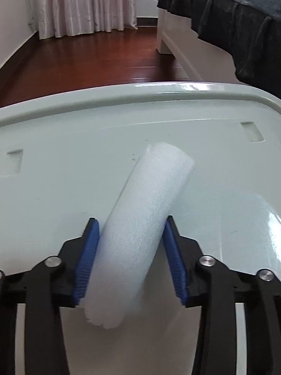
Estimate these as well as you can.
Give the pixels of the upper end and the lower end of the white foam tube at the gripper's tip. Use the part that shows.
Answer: <168, 144> and <95, 324>
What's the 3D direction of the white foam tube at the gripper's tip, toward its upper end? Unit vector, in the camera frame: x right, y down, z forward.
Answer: x=0.36, y=-0.89, z=0.30
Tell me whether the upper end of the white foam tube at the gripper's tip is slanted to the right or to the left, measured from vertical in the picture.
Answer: right
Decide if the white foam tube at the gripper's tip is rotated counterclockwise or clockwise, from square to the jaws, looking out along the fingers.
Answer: CW
